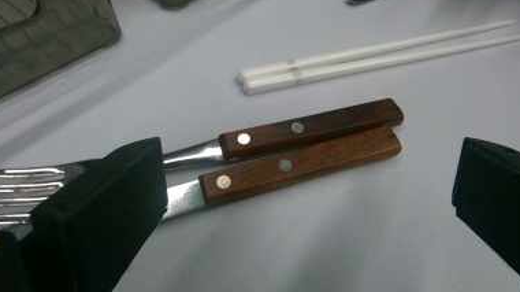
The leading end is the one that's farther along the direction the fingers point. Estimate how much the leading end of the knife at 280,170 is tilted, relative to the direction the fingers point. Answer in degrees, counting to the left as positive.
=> -70
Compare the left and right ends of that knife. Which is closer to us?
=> the left end
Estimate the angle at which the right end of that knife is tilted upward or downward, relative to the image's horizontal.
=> 16° upward
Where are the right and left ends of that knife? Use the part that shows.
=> 397,136 and 160,205
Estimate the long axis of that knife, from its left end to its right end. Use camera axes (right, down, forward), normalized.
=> x=0.95, y=-0.24, z=0.21
